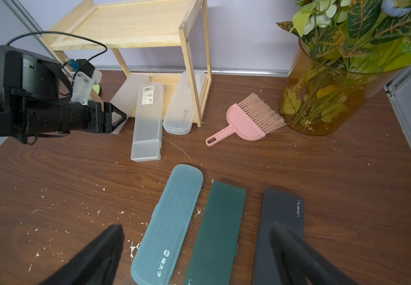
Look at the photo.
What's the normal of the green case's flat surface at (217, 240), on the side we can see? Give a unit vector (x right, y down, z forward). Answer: x=-0.09, y=-0.55, z=-0.83
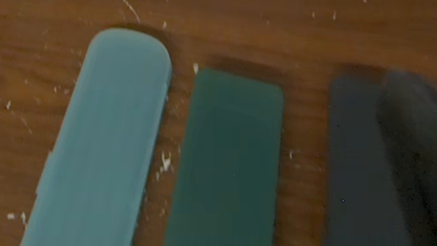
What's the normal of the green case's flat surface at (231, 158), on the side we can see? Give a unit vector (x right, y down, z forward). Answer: x=-0.09, y=-0.22, z=-0.97
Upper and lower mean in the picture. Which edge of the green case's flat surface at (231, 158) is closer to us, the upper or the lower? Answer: Lower.
